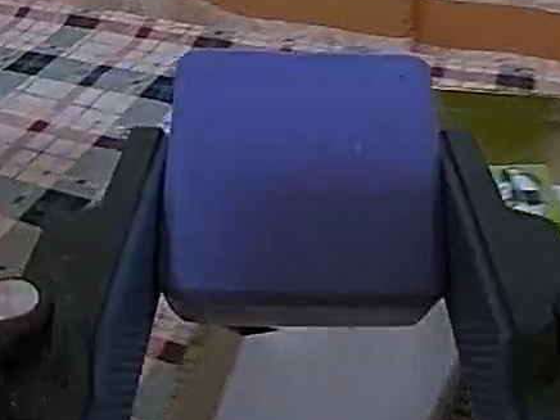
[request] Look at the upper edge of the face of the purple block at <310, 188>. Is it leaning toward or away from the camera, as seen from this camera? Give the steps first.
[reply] Normal (right, down, forward): x=-0.01, y=-0.26, z=-0.97
Result: away
